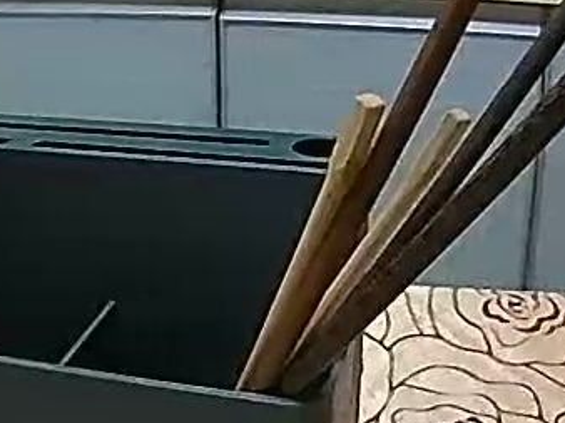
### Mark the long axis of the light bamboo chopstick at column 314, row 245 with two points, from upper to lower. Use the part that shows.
column 371, row 93 and column 255, row 396

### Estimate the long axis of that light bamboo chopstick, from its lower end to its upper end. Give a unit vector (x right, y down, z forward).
[0.29, -0.81, -0.51]

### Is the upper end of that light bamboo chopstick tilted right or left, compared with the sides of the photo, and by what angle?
Right by 21°.

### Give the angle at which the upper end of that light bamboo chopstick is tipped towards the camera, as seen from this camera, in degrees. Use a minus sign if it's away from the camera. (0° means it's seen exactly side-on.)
33

